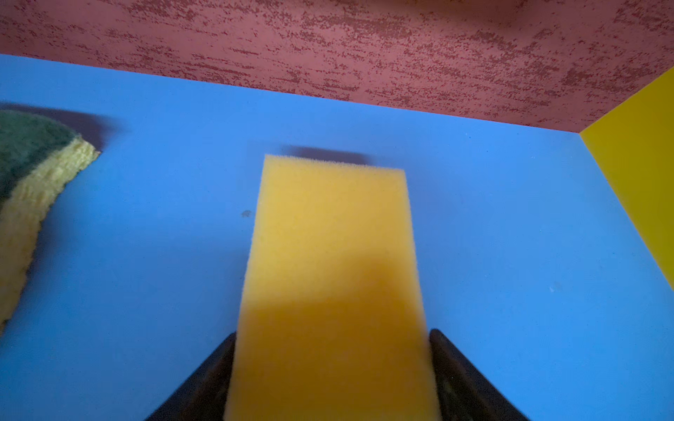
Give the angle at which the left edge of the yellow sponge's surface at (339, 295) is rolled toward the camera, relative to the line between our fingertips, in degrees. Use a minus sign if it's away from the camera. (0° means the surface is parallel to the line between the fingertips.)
9
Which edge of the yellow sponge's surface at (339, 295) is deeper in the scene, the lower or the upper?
upper
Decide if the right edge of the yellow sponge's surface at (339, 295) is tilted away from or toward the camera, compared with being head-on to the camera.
away
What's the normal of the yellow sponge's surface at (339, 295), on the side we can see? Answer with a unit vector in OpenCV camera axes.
(0.17, -0.47, -0.87)
